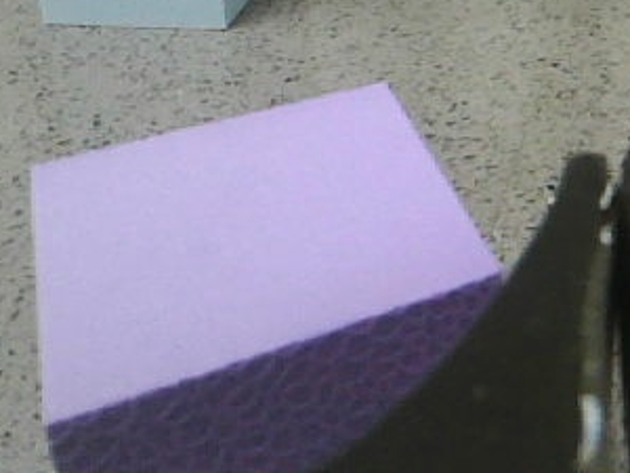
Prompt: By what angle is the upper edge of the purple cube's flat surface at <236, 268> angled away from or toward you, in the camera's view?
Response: 50 deg away from me

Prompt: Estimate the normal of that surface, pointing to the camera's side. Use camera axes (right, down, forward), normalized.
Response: (-0.11, -0.77, -0.62)

